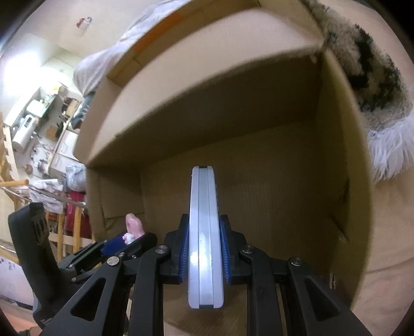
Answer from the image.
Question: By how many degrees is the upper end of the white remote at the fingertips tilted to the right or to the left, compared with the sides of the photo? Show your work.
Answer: Ends: upper (202, 166); lower (207, 308)
Result: 2° left

